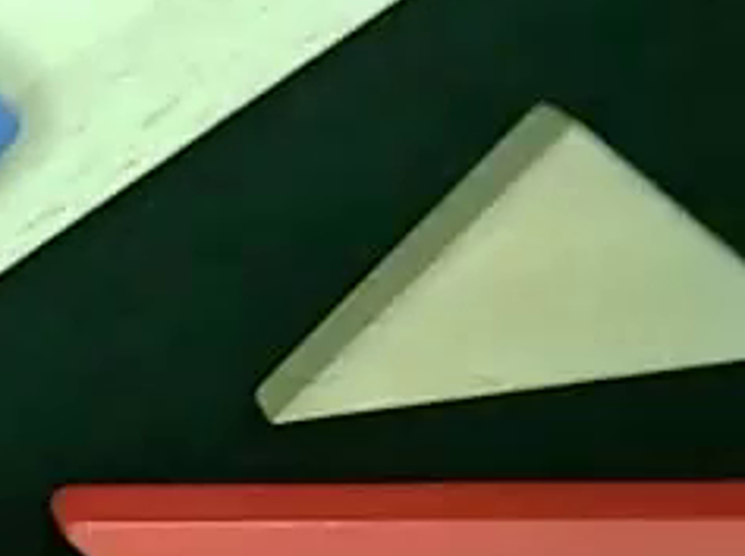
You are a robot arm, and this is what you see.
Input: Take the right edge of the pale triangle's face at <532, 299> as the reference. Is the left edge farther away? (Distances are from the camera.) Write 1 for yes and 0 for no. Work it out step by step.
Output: Normal (right, down, forward): (0.32, 0.35, -0.88)
Result: 0
